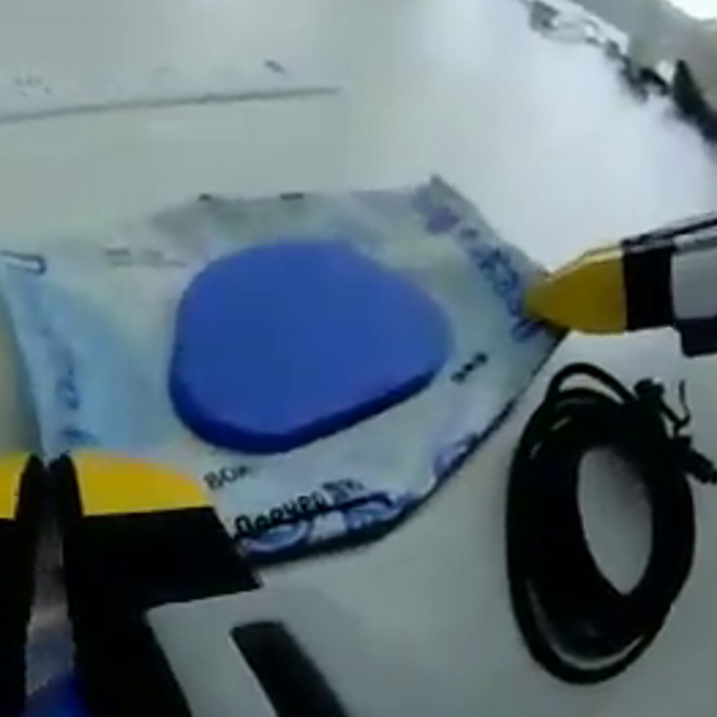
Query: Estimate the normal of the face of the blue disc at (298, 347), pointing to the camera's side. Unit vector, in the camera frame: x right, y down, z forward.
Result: (0.43, -0.58, -0.69)
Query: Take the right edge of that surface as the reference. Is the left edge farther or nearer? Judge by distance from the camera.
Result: Nearer.
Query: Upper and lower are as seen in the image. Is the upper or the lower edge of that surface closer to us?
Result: Lower.
